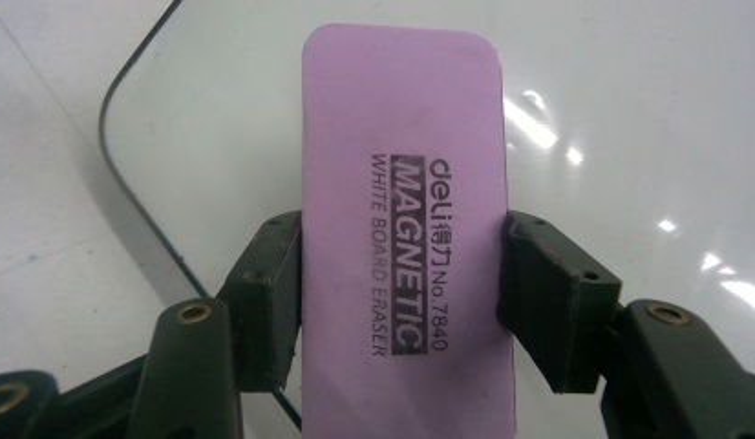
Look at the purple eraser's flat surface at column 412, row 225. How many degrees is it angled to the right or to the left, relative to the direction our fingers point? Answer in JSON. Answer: {"direction": "right", "degrees": 5}
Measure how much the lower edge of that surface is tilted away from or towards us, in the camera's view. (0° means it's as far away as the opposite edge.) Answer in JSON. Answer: {"direction": "towards", "degrees": 2}
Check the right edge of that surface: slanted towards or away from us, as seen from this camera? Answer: Away
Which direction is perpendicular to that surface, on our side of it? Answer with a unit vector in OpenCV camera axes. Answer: x=0.12, y=-0.06, z=-0.99
